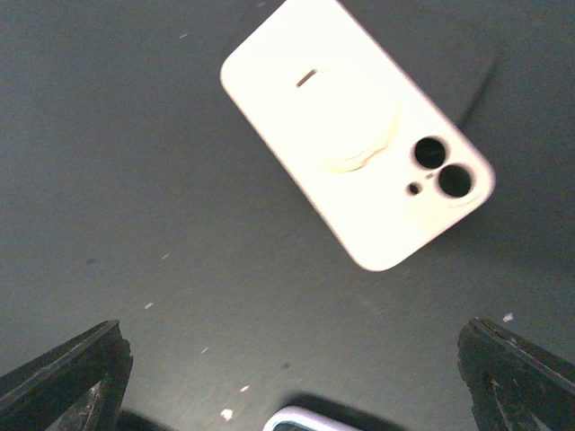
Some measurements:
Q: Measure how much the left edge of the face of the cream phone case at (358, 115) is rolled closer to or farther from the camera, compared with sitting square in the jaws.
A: farther by 15°
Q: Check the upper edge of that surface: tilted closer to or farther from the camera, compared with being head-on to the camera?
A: farther
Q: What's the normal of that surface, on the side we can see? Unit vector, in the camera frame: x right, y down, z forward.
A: (-0.27, -0.14, -0.95)
